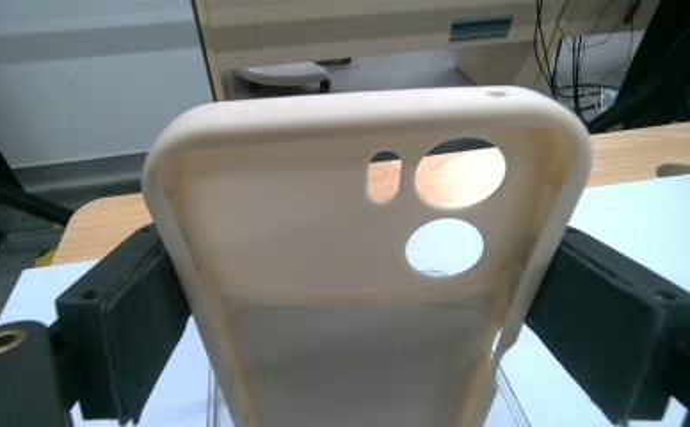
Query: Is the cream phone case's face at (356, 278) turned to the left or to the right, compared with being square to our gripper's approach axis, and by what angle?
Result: 0°
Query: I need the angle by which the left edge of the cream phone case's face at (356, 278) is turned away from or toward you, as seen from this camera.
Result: Toward me by 7°
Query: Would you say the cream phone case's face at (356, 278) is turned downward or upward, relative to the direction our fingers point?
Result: Downward
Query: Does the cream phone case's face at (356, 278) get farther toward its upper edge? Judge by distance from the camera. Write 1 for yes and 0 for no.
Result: 0
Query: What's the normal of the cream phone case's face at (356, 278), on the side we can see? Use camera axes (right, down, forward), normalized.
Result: [0.07, 0.51, -0.86]
